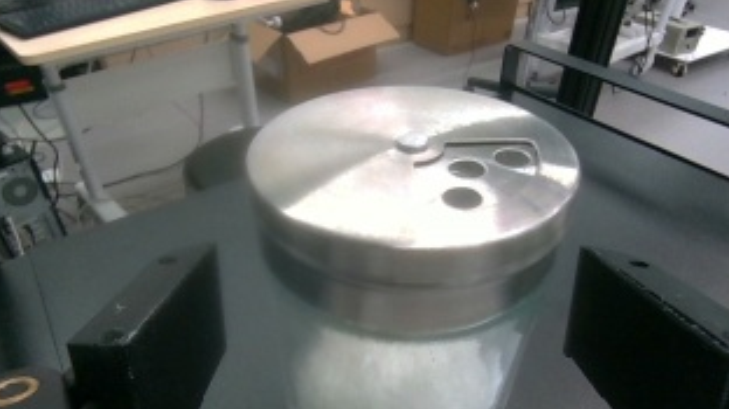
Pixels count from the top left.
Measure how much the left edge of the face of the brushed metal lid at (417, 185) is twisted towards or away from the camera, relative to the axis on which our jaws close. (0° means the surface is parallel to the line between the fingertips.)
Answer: 1 degree away
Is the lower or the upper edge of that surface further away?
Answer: upper
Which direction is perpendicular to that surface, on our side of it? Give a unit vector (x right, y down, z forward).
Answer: [0.00, -0.81, -0.58]
